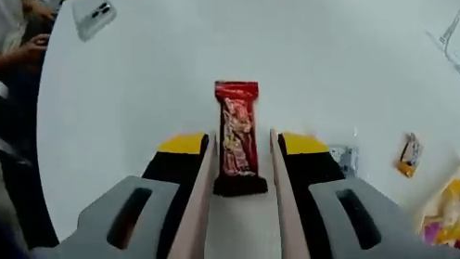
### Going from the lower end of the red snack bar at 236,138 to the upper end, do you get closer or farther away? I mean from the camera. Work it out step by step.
Ends: upper 234,81; lower 240,195
Axis, lower to upper (right, down, forward): (-0.03, -0.95, 0.30)
Result: farther away

